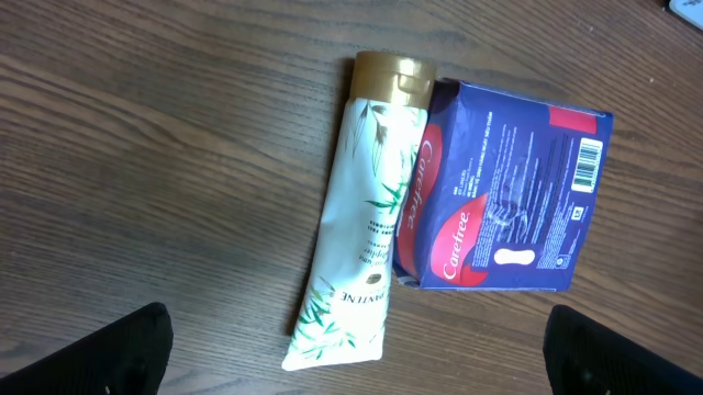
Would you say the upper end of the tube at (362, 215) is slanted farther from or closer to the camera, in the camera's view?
Closer
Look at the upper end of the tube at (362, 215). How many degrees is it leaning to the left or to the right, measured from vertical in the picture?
11° right
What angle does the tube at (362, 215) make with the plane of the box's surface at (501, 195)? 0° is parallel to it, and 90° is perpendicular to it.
6°
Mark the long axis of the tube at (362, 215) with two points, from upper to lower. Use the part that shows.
(394, 55) and (329, 380)
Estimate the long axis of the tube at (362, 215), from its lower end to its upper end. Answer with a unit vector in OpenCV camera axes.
x=0.18, y=-0.95, z=-0.27
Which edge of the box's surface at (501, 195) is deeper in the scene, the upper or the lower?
Lower
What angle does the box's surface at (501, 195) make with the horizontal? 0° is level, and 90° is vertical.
1°
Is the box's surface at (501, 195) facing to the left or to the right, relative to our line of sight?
Right
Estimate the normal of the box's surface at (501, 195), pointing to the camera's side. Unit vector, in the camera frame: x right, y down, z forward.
x=0.22, y=0.20, z=-0.96
